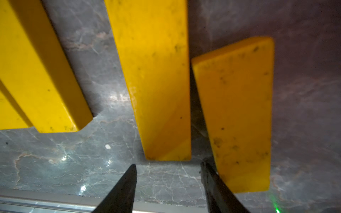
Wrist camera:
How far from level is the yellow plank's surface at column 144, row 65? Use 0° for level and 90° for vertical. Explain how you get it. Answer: Normal (right, down, forward): x=-0.01, y=0.47, z=-0.89
Up: x=-0.08, y=0.47, z=-0.88
Result: 4 degrees
